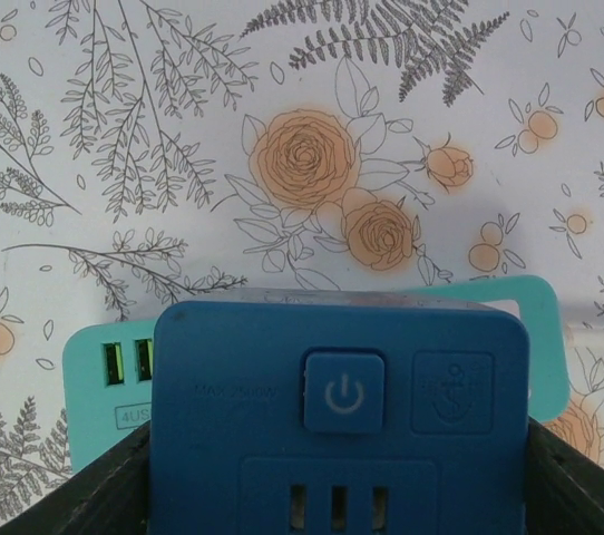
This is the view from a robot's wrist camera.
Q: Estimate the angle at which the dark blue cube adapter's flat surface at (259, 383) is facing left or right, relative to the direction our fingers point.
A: 2 deg right
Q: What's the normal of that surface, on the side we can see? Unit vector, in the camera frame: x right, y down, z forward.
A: x=-0.04, y=-0.03, z=-1.00
